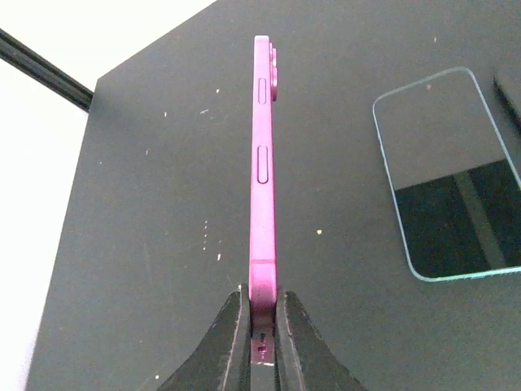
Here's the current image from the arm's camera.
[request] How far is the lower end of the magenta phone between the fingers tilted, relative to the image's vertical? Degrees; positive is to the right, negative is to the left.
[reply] 0
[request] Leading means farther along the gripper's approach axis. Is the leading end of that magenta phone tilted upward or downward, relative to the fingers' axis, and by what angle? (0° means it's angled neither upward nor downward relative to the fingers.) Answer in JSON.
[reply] {"direction": "up", "degrees": 32}
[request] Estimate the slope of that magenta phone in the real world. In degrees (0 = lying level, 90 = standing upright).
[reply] 7°
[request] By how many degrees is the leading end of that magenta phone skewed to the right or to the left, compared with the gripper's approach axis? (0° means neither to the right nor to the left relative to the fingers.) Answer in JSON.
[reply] {"direction": "left", "degrees": 1}
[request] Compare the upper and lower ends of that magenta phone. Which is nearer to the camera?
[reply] lower
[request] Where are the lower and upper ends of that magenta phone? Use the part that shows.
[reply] (x=263, y=364) and (x=262, y=36)
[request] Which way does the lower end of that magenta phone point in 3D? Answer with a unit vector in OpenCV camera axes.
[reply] [0.00, 0.84, -0.55]
